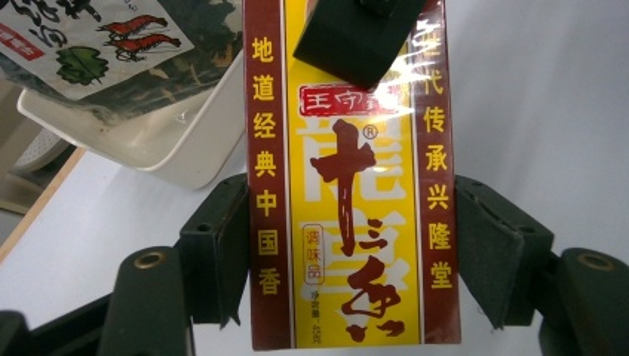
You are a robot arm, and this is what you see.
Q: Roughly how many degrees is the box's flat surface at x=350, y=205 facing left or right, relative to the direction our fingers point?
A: 2° left.
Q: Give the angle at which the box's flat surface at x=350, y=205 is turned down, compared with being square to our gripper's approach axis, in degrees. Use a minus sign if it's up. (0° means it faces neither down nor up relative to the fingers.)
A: -17
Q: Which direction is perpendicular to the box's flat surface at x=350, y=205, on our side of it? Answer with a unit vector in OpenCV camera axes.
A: x=-0.03, y=0.01, z=-1.00
